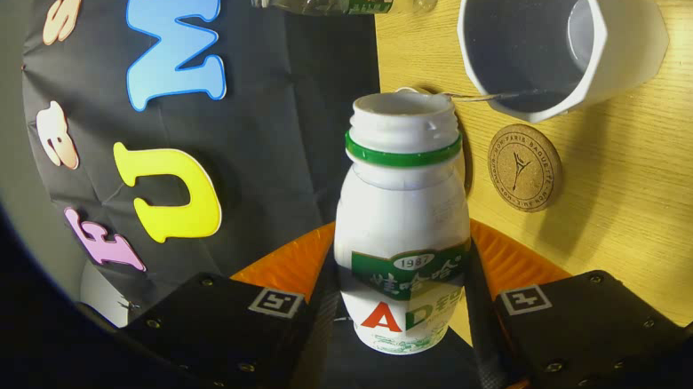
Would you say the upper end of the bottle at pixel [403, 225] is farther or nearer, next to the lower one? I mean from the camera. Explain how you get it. Ends: upper [405, 91]; lower [400, 354]
Axis, lower to upper (right, down, forward): x=-0.02, y=-0.93, z=-0.37
Result: nearer
